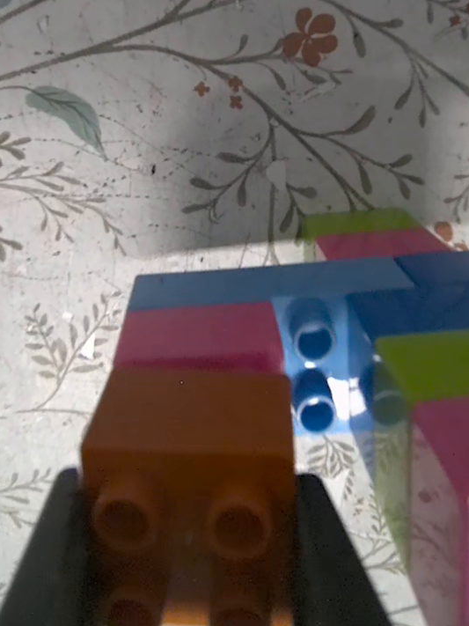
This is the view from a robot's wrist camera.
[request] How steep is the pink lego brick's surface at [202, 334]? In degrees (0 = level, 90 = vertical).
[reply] 86°
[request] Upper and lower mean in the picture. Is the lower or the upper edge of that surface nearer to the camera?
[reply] The lower edge
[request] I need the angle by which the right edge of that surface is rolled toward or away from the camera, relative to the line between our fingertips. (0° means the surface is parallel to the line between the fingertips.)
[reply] Toward the camera by 3°
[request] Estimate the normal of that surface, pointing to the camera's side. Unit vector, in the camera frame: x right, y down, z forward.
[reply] (-0.05, -0.88, -0.48)
